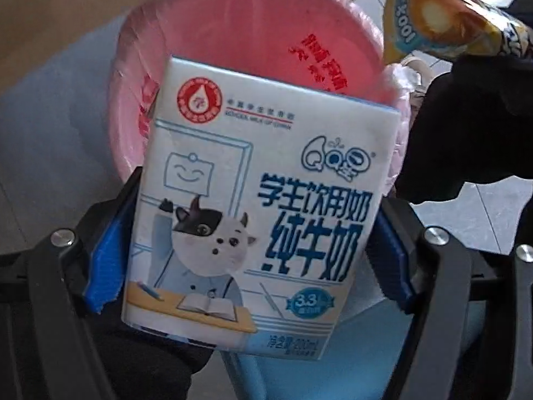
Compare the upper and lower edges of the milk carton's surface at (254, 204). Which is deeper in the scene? The lower edge
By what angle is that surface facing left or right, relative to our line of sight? Right by 3°
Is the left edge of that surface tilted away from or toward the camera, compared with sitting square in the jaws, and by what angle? Toward the camera by 2°
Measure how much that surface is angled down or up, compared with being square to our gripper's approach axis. Up by 18°
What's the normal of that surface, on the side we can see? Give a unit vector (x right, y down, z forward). [0.09, 0.29, -0.95]
